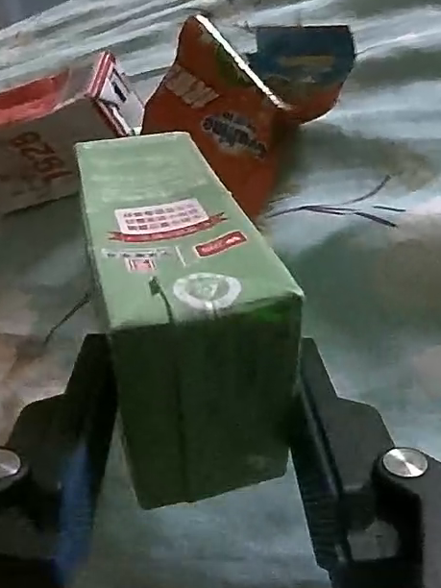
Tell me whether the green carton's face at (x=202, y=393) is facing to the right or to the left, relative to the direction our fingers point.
right
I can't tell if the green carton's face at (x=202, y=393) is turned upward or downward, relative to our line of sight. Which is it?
down
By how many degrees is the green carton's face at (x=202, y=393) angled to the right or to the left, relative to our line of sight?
right by 12 deg
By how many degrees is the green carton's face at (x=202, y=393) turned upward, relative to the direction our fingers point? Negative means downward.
-7
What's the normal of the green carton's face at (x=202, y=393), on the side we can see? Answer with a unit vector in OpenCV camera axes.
(0.19, 0.50, -0.84)
